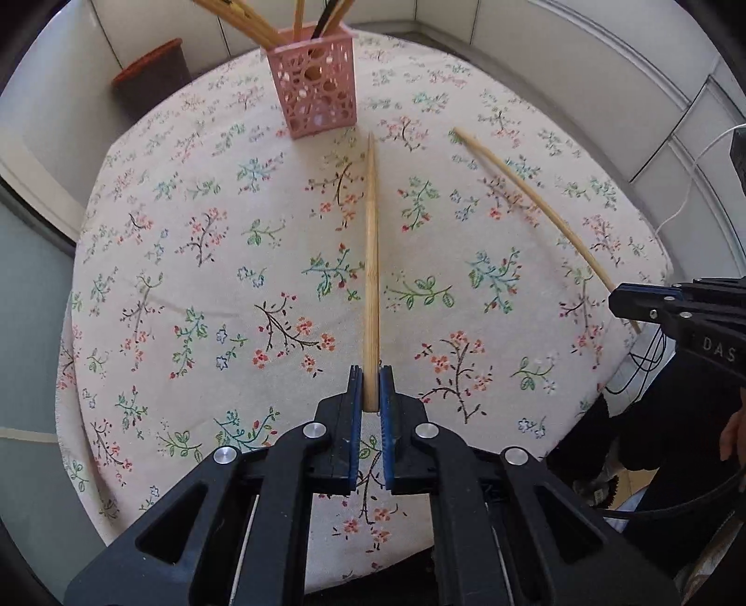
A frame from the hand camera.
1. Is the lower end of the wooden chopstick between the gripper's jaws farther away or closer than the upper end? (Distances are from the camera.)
Closer
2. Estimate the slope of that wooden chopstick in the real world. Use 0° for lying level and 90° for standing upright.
13°
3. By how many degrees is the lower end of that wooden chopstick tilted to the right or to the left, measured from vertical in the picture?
0°
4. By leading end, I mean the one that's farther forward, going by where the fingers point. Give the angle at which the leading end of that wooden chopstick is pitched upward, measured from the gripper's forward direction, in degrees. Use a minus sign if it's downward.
44
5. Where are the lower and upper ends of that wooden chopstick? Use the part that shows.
<371, 411> and <372, 133>
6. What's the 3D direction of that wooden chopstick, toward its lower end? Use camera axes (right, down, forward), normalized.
[0.00, 0.85, -0.52]
